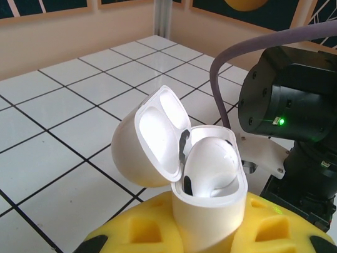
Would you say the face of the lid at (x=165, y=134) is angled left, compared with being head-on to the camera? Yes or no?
No
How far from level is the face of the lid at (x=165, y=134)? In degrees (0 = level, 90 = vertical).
52°
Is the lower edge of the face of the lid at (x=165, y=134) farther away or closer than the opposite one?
Closer
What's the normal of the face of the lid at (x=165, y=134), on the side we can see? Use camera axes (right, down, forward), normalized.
x=0.82, y=-0.47, z=-0.32
